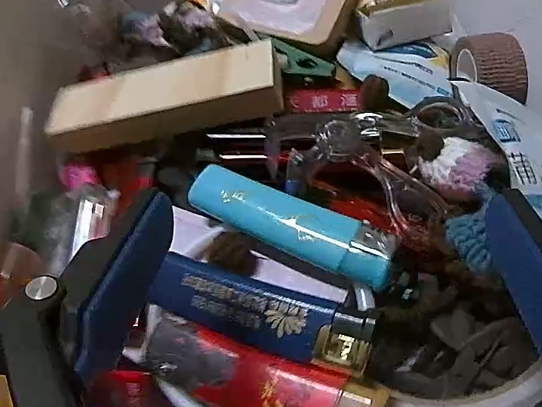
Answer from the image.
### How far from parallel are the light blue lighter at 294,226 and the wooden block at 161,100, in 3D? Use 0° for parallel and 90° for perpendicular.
37°.

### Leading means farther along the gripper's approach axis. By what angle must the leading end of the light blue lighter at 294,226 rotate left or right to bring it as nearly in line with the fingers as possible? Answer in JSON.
{"turn": "right", "degrees": 59}

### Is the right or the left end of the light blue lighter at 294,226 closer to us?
The right end.

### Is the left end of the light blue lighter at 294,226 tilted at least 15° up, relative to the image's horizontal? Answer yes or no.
Yes.

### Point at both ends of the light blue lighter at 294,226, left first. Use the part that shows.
194,178 and 396,267

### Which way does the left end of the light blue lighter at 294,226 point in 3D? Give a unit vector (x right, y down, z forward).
[-0.79, -0.35, 0.50]

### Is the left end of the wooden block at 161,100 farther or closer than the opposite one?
Farther.

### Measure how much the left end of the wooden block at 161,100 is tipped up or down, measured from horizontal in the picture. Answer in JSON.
{"direction": "down", "degrees": 13}

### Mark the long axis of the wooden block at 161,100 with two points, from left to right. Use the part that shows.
44,128 and 279,72

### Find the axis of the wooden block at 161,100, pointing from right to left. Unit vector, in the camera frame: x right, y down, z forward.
[-0.96, 0.19, 0.22]

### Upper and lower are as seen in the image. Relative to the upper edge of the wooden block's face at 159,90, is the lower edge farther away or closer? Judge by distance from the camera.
Closer.

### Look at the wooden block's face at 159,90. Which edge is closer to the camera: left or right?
The right edge.

